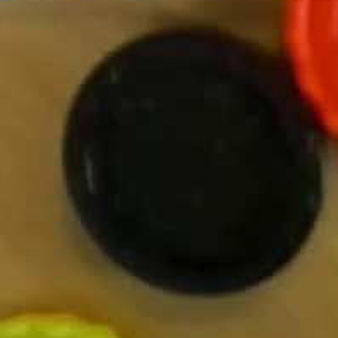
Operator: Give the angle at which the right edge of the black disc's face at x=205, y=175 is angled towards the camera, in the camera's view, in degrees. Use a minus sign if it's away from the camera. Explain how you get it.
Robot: Normal (right, down, forward): [-0.24, 0.18, -0.95]
Result: 12
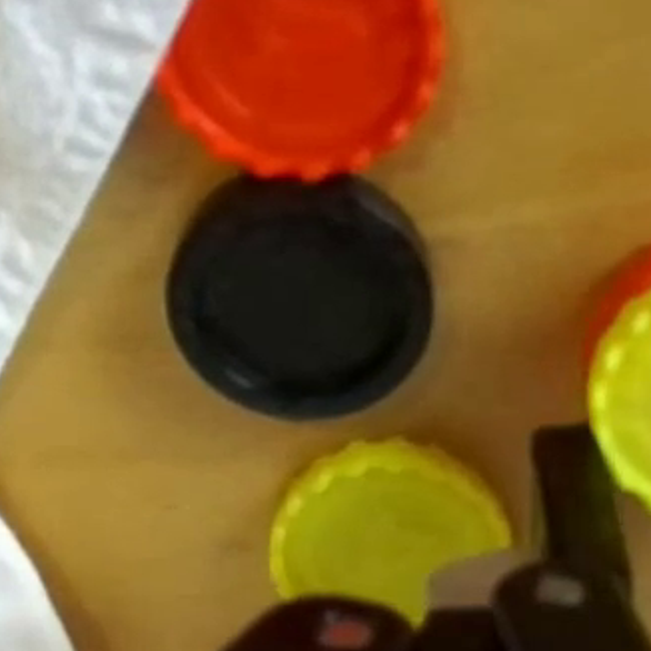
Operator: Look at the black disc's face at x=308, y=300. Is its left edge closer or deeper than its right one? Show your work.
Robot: Normal (right, down, forward): [-0.13, 0.52, -0.84]
Result: deeper
